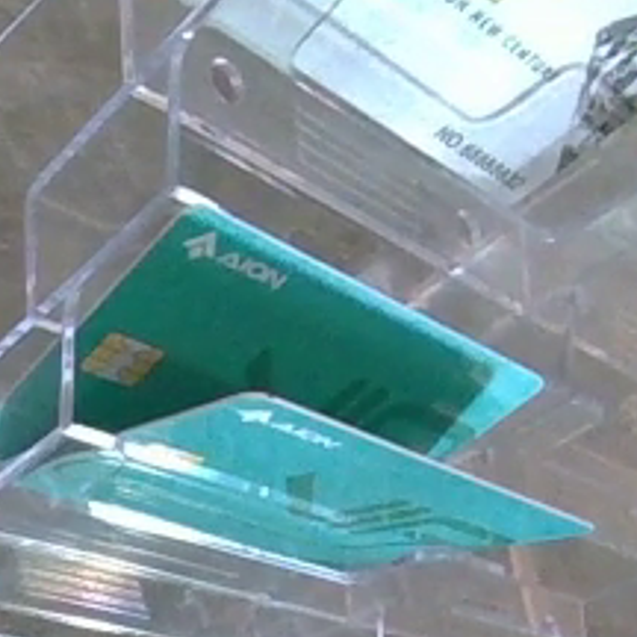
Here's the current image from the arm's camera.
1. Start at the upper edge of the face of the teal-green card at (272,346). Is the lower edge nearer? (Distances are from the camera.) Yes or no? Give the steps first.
Normal (right, down, forward): [0.32, 0.72, -0.61]
Result: No
